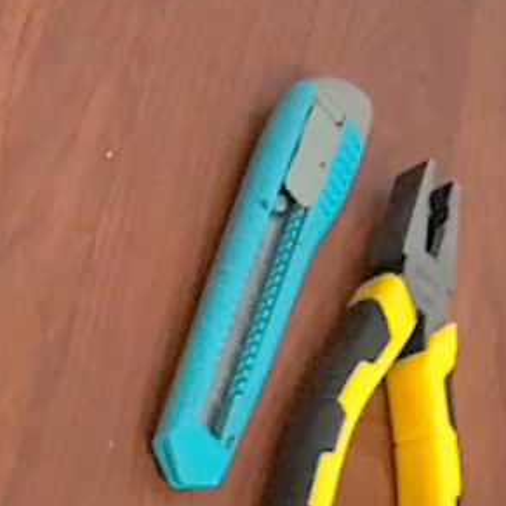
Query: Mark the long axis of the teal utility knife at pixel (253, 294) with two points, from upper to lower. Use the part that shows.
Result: (334, 78) and (179, 489)
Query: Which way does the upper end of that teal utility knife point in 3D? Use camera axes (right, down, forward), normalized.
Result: [0.25, -0.71, 0.66]
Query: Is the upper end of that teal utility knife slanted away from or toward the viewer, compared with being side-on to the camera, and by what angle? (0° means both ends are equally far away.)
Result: 41° away
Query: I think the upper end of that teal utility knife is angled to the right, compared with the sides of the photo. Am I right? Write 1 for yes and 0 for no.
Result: 1
